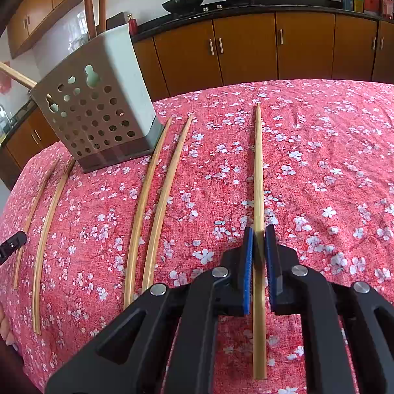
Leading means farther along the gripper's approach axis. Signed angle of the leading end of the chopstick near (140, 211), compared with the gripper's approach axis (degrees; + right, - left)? -9
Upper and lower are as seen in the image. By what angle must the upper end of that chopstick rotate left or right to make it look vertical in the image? Turn it left by 12 degrees
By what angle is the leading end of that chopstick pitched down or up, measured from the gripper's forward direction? Up by 35 degrees
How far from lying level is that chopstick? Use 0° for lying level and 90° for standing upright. 0 degrees
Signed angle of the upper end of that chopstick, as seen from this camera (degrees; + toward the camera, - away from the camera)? -38
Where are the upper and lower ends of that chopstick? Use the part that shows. (170, 117) and (128, 309)
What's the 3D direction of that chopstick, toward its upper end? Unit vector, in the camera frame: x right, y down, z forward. (0.06, -0.80, 0.60)
